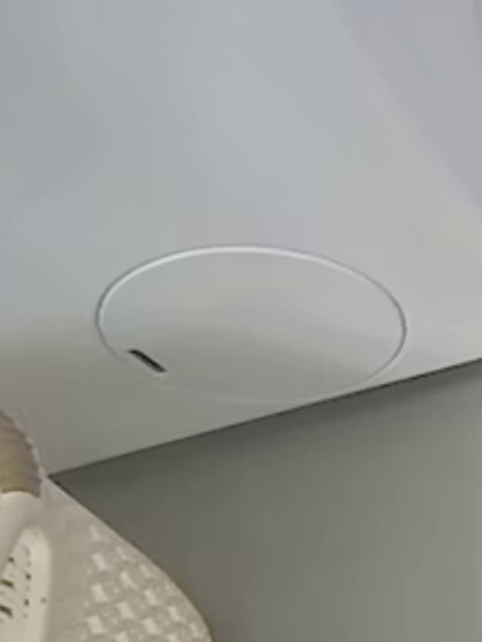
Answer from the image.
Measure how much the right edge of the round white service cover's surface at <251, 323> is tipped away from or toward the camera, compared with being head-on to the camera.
4° toward
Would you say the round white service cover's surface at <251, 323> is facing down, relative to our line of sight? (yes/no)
Yes
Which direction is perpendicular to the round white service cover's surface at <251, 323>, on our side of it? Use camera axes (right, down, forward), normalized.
[-0.05, 0.83, -0.56]
